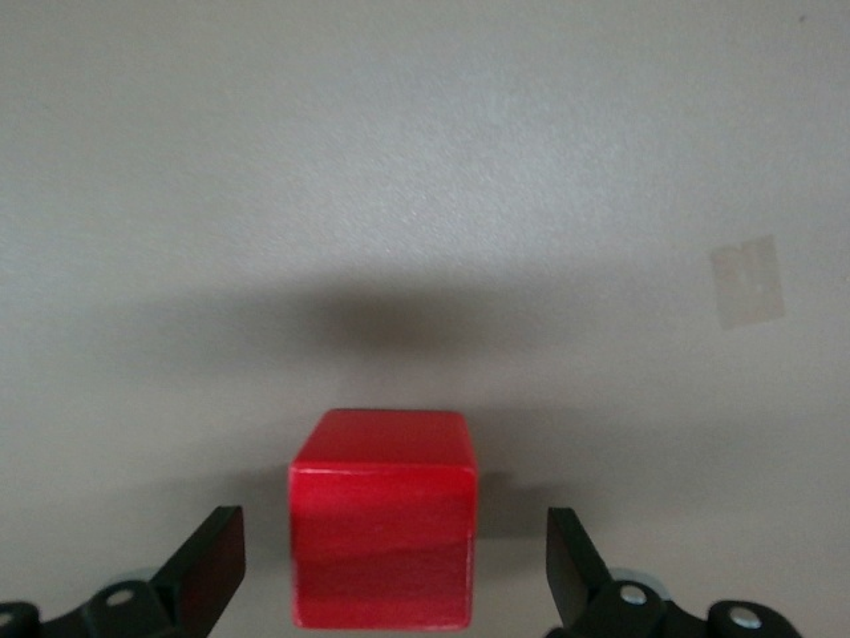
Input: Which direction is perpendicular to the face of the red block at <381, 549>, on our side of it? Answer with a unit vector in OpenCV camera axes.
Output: [0.00, 0.13, -0.99]
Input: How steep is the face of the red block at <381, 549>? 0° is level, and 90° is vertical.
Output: 1 deg
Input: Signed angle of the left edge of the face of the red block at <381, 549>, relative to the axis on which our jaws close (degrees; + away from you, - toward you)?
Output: -1
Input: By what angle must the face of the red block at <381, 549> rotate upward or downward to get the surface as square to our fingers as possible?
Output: Turn it up by 3 deg
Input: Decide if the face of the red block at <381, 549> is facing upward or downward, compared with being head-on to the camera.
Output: Down
